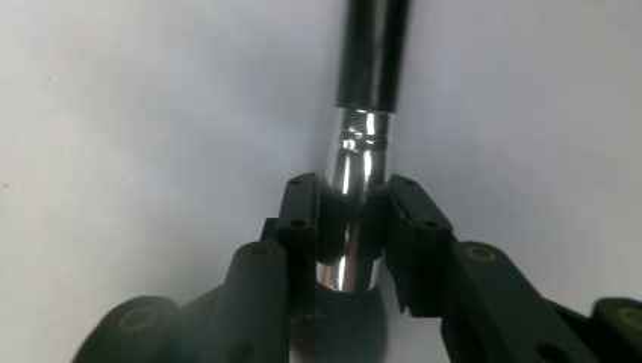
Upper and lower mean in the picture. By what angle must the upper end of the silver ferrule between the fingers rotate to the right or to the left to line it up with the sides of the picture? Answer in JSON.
{"turn": "left", "degrees": 1}
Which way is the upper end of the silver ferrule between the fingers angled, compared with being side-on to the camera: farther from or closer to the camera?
closer
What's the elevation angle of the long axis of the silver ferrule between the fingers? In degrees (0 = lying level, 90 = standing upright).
1 degree
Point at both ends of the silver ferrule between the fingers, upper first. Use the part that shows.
(359,109) and (355,291)
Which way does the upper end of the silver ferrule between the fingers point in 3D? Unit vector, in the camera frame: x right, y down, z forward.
x=-0.01, y=-0.96, z=-0.27
